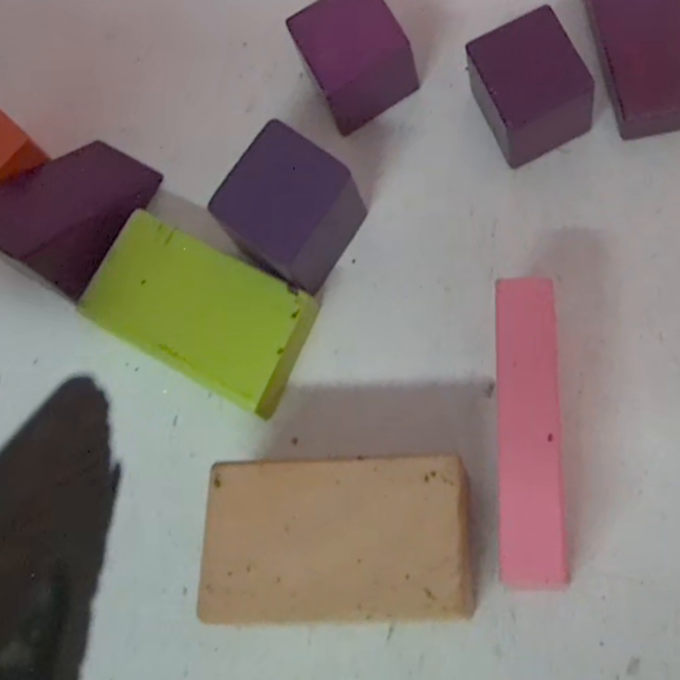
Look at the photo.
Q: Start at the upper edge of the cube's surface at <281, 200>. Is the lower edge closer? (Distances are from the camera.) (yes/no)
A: Yes
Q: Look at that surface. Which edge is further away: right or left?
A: Left
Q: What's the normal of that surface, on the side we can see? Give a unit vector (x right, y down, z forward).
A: [-0.19, -0.20, -0.96]
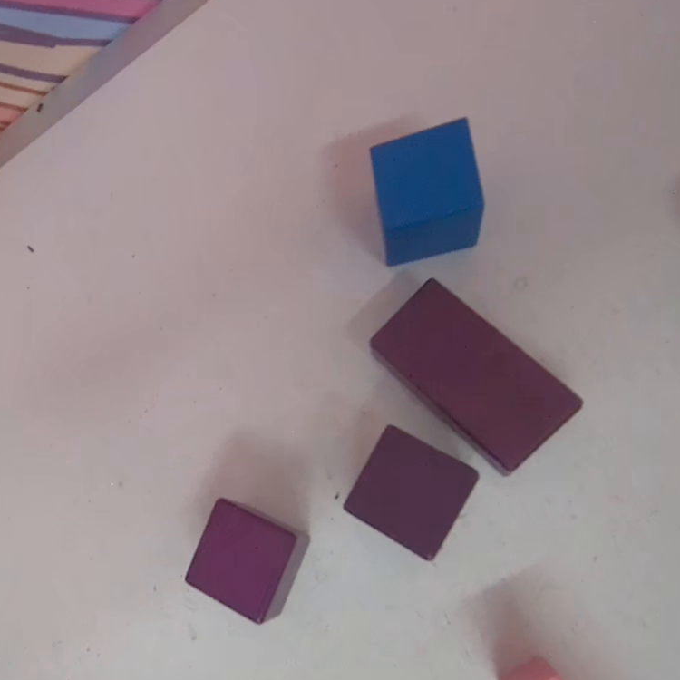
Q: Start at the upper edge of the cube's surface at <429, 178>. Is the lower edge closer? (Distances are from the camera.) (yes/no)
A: Yes
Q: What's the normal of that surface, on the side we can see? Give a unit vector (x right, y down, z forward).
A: [-0.12, -0.27, -0.95]
